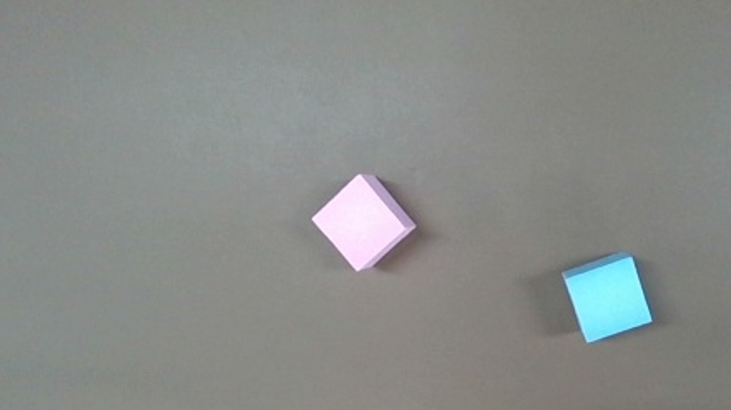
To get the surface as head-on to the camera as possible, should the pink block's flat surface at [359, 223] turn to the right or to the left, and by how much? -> turn it 13 deg to the right
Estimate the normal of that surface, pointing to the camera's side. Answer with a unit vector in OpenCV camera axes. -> x=-0.22, y=0.03, z=-0.98
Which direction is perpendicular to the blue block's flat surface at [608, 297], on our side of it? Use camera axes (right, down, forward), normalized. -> x=-0.24, y=-0.01, z=-0.97
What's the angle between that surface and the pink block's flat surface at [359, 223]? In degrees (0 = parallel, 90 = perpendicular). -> 3 deg
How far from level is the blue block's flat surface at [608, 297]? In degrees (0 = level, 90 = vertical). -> 1 deg
